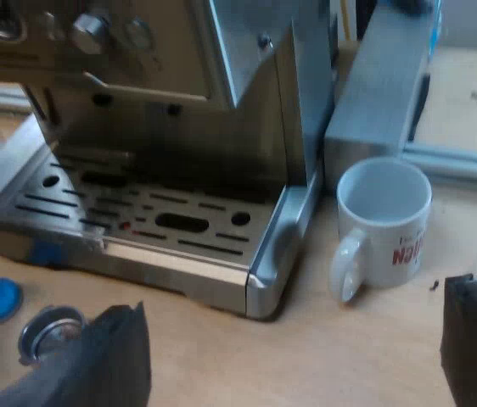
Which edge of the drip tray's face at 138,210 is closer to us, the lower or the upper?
the lower edge
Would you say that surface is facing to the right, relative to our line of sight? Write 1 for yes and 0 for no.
0
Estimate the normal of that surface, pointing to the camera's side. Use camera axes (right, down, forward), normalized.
[-0.16, -0.67, -0.73]
